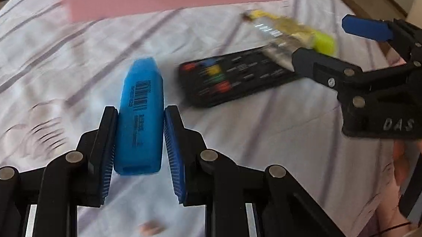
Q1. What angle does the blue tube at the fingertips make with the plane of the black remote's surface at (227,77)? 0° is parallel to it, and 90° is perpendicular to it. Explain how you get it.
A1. Ends: upper (144,57); lower (137,175)
Axis, lower to upper (right, down, forward): (-0.17, -0.79, 0.58)
Other normal: (0.15, -0.51, -0.85)
Result: 7 degrees.

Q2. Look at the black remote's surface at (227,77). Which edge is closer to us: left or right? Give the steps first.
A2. Normal (right, down, forward): (0.15, -0.51, -0.85)
Result: The left edge.

